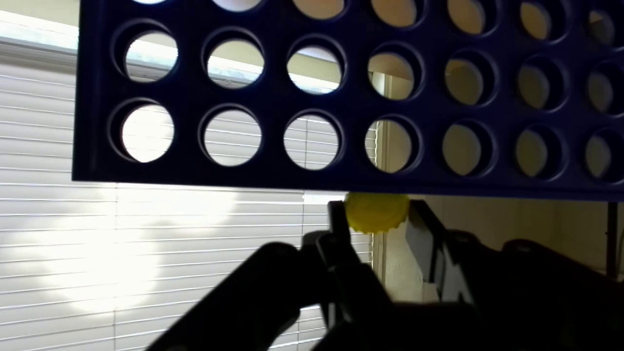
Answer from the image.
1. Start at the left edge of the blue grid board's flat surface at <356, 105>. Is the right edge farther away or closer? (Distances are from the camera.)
farther away
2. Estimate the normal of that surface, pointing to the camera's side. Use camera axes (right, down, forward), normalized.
[0.12, -0.02, -0.99]
